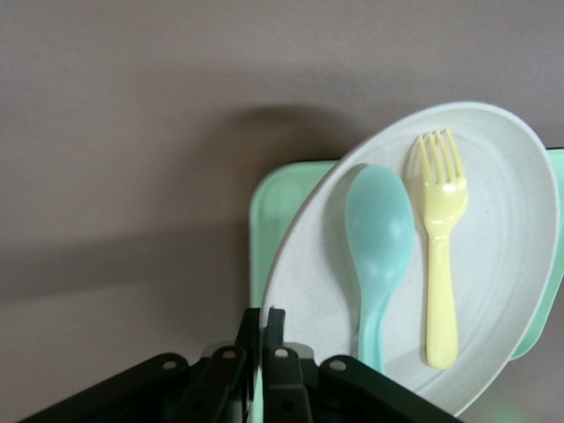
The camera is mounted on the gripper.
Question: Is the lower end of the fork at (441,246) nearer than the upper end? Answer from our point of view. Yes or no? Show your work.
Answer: Ends: lower (437,368); upper (444,128)
Axis, upper to lower (right, down, forward): [0.14, 0.93, 0.34]
Result: No.

